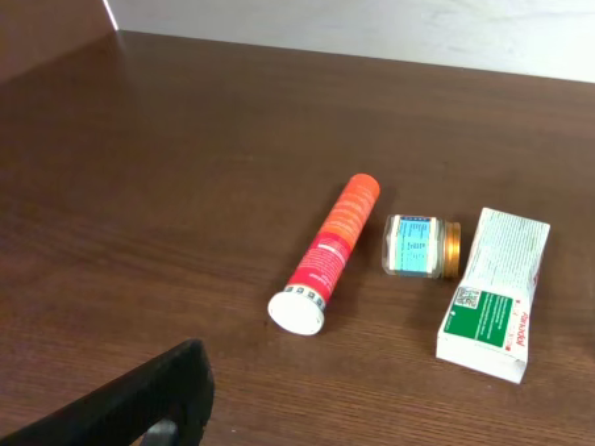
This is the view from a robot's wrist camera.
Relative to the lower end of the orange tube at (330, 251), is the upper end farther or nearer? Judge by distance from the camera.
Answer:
Farther.
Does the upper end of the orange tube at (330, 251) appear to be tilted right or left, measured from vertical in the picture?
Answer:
Right.
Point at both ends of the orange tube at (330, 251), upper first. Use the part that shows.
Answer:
(371, 177) and (287, 330)
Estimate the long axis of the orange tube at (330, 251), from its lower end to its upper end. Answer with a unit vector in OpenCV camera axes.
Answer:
(0.42, -0.63, 0.66)
